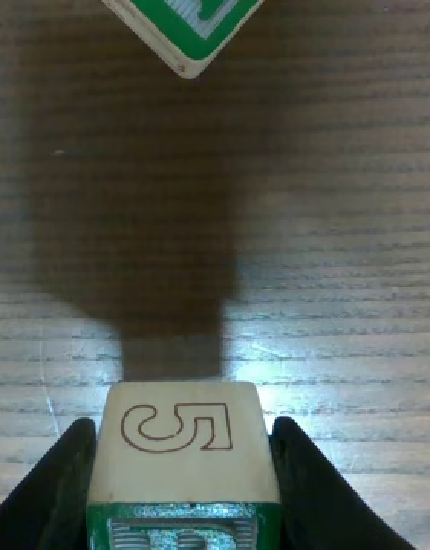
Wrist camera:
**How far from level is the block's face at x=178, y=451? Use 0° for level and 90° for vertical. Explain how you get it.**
Normal (right, down, forward): x=-0.05, y=-0.91, z=-0.41
Up: x=0.10, y=0.28, z=-0.95
Result: 83 deg

